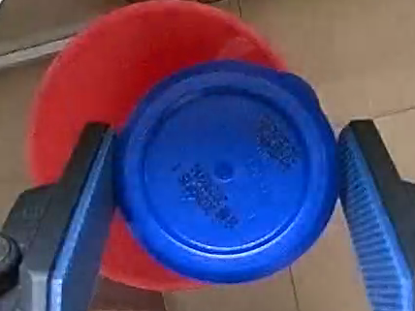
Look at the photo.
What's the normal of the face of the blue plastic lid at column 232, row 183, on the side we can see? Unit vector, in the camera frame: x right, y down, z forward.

[-0.14, -0.10, -0.98]

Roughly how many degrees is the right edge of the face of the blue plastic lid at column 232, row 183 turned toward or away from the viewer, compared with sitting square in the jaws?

6 degrees toward

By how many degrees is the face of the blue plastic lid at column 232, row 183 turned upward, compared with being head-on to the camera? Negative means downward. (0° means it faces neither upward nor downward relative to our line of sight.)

3

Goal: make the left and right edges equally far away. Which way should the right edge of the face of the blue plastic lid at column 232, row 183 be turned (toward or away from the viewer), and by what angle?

turn it 6 degrees away from the viewer

